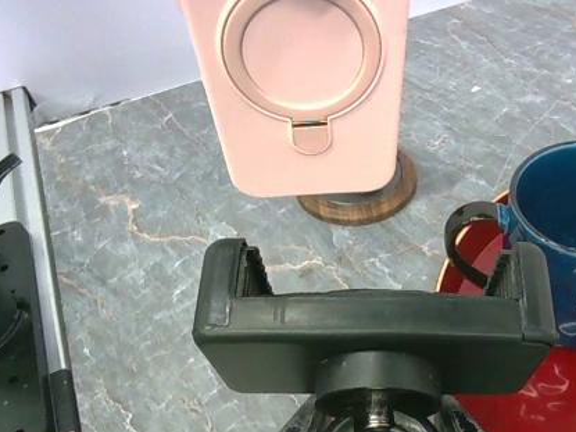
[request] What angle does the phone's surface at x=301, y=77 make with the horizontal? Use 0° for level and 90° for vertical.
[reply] 84°
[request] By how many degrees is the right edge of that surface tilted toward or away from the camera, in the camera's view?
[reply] 6° away
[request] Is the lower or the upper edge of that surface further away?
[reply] lower
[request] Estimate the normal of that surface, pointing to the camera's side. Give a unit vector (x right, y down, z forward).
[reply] (0.07, 0.73, -0.68)
